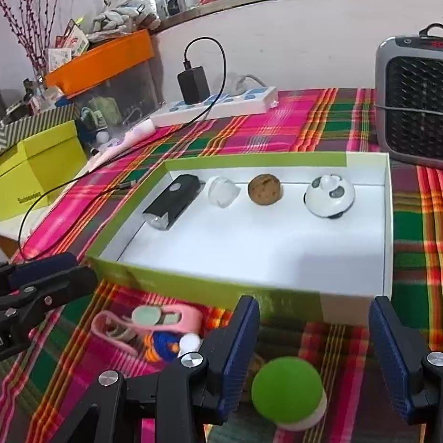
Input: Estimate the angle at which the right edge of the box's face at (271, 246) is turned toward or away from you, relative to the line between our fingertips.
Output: Toward me by 7°.
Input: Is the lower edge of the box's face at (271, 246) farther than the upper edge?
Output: Nope.
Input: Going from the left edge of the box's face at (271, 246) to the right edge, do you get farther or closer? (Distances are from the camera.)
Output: Closer.
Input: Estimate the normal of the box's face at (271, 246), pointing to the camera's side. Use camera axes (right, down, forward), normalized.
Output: x=-0.32, y=-0.72, z=-0.61
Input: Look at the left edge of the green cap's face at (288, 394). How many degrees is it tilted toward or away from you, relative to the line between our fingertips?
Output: Away from me by 7°.
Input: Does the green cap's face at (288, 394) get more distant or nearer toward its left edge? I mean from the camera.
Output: More distant.
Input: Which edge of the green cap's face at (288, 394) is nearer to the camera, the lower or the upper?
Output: The lower edge.
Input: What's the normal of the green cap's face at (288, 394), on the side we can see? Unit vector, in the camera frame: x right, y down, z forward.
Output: x=-0.32, y=-0.73, z=-0.61
